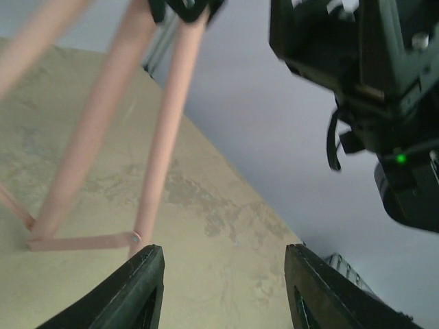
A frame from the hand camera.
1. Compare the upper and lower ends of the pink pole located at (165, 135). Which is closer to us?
upper
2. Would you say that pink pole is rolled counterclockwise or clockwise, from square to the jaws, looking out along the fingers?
CW
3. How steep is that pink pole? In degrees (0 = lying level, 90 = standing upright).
70°
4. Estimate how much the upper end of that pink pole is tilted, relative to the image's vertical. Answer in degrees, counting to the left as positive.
-13
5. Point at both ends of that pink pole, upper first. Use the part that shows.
(195, 7) and (137, 257)
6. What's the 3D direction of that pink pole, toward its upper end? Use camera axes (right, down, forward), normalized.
[0.29, -0.85, -0.43]
